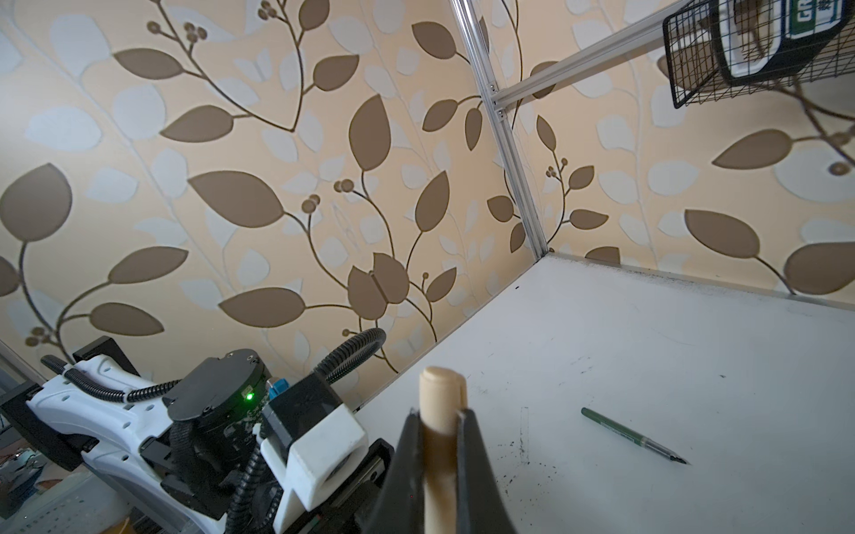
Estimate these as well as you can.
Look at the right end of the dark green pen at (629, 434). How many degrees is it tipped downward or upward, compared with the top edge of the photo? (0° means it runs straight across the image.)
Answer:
Downward by 27°.
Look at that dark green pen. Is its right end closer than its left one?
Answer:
Yep.
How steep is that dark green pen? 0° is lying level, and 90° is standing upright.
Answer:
1°.
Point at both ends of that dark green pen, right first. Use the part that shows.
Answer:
(687, 463) and (581, 409)
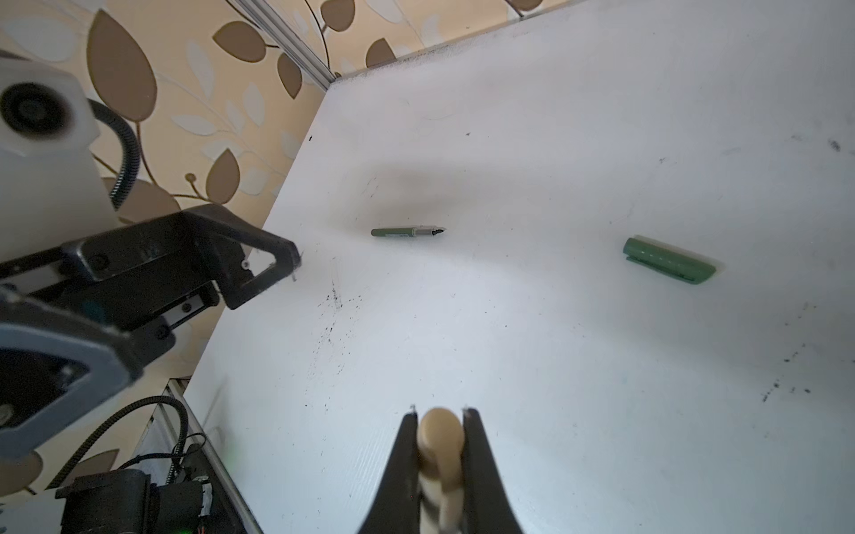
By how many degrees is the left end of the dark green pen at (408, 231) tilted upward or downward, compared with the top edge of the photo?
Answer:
Downward by 2°.
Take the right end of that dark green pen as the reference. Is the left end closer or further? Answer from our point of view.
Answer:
Further.
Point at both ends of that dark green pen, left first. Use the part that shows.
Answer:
(370, 233) and (445, 230)
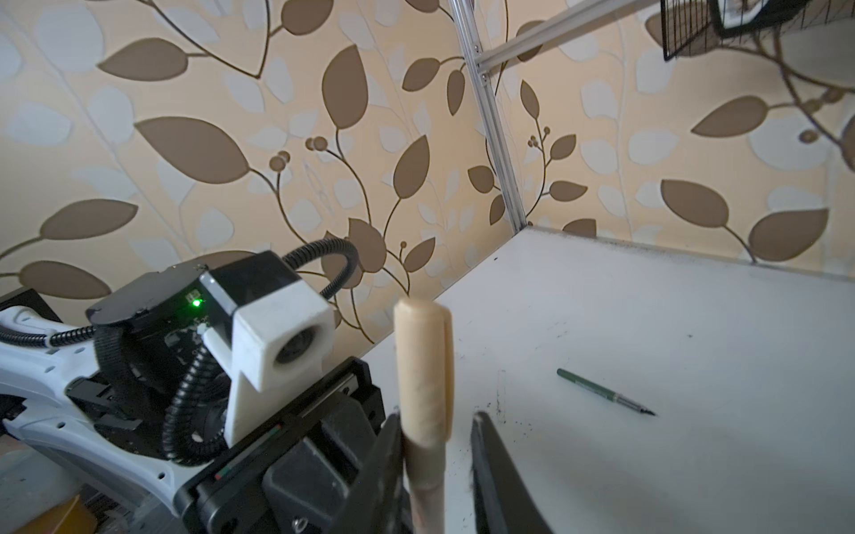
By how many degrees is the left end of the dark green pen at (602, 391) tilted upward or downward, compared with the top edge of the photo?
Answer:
Upward by 24°.
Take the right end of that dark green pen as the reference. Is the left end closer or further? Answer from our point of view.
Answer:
Further.
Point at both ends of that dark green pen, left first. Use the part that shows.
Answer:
(556, 370) and (655, 415)
